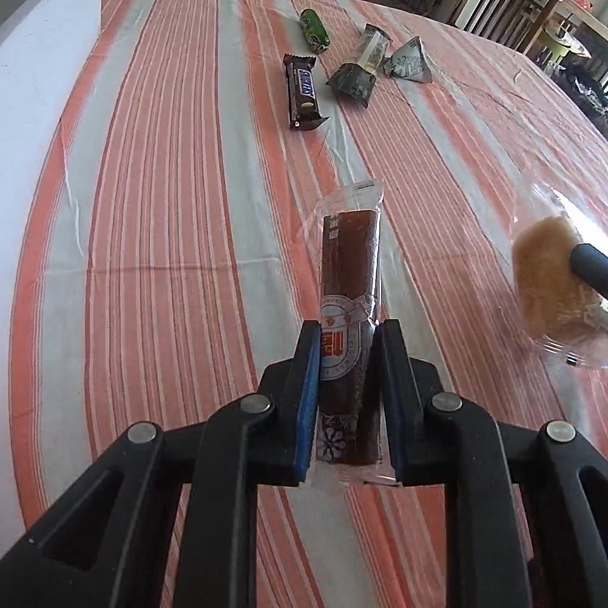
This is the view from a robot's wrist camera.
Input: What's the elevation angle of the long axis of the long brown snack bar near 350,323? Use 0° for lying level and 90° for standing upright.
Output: 9 degrees
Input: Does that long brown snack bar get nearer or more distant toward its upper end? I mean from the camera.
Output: More distant
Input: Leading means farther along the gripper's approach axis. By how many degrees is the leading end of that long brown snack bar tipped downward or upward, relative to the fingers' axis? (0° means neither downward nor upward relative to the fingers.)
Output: 46 degrees upward
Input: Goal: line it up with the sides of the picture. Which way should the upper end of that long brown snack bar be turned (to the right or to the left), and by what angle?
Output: Turn it 2 degrees to the left
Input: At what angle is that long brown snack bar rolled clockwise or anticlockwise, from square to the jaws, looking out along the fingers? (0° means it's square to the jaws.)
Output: 3 degrees clockwise
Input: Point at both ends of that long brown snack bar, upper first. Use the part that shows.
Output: 355,180 and 344,466
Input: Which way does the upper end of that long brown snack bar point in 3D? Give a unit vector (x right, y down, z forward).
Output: x=0.08, y=-0.95, z=0.31
